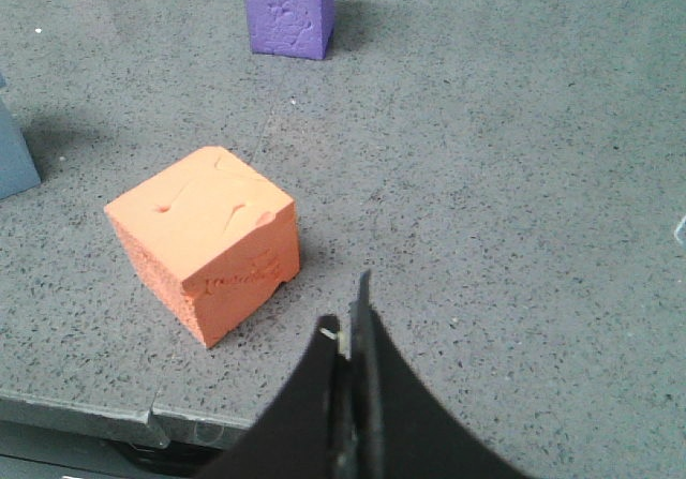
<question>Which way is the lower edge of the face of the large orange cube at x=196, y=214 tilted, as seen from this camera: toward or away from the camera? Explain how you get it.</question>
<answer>Normal (right, down, forward): [0.02, -0.62, -0.79]
Result: toward</answer>
